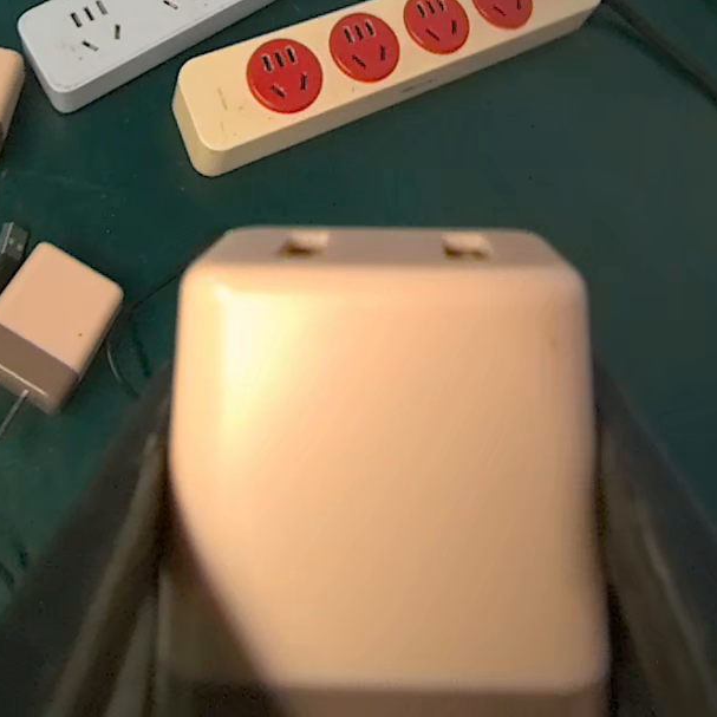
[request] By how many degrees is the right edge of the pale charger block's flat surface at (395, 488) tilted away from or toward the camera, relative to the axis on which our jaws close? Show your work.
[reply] Normal (right, down, forward): x=0.09, y=0.14, z=-0.99
Line between the fingertips: x=1.00, y=0.01, z=-0.01
Result: 5° away.
